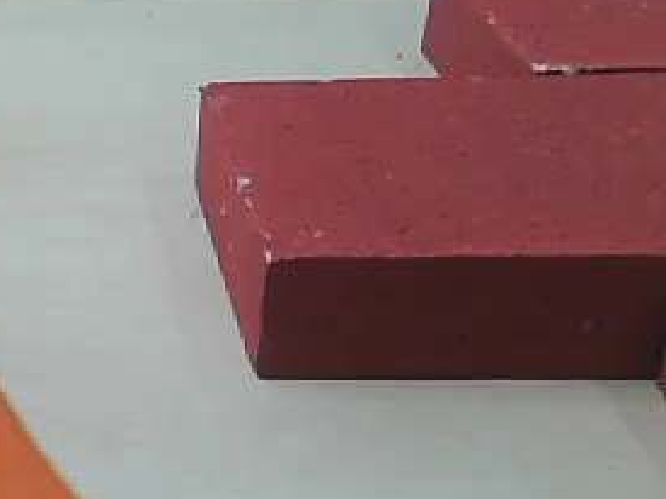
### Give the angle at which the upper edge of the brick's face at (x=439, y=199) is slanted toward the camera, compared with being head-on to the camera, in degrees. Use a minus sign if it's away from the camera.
-59

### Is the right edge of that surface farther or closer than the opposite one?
farther

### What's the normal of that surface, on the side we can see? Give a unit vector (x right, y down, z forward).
x=0.14, y=-0.82, z=-0.55

